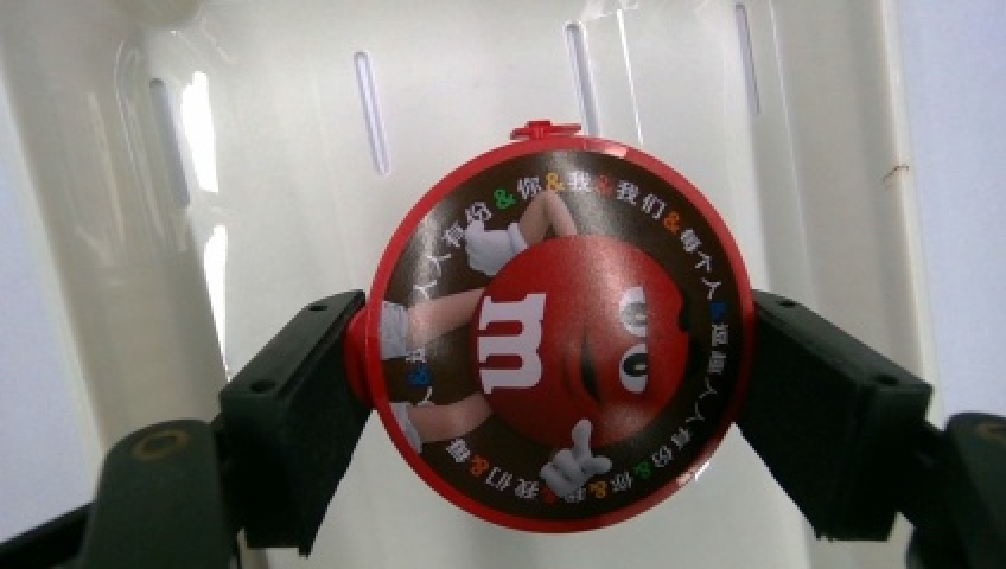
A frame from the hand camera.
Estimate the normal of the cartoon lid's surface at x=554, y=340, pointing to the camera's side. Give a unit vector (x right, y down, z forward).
x=0.07, y=0.07, z=-1.00
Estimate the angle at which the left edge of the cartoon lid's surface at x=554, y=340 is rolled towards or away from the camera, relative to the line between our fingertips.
3° towards.
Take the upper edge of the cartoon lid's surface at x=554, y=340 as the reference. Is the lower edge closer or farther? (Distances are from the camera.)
Farther.
